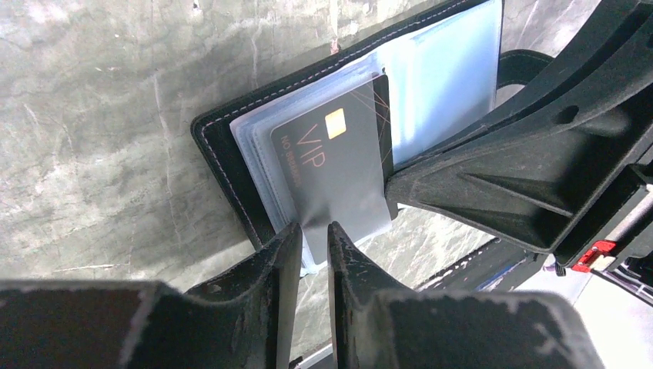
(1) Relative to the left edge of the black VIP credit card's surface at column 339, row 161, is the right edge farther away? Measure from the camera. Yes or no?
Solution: Yes.
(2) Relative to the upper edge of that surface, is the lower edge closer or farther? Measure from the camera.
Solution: Farther.
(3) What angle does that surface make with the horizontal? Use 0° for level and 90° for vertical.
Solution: 2 degrees.
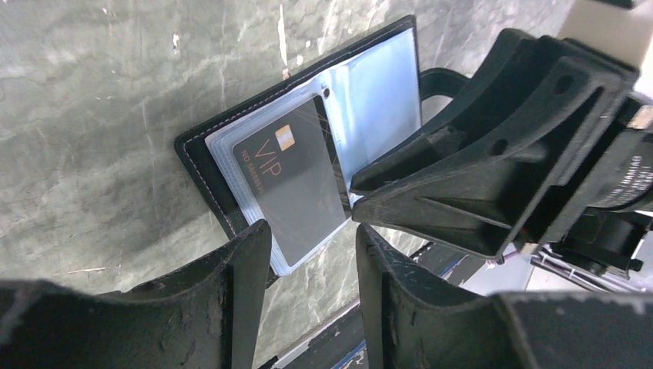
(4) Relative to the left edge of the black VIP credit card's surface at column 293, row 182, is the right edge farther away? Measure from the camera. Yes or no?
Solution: Yes.
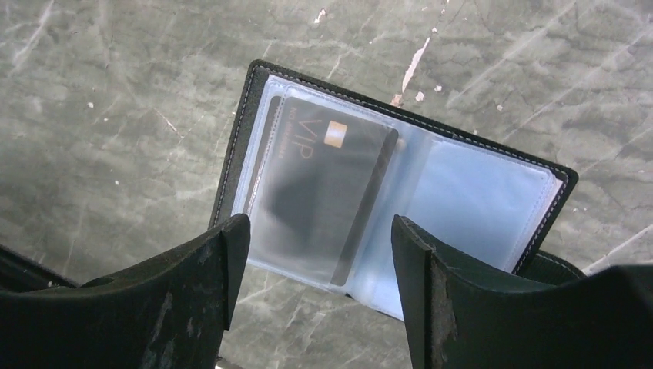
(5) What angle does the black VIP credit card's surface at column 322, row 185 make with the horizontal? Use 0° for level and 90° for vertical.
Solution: 2 degrees.
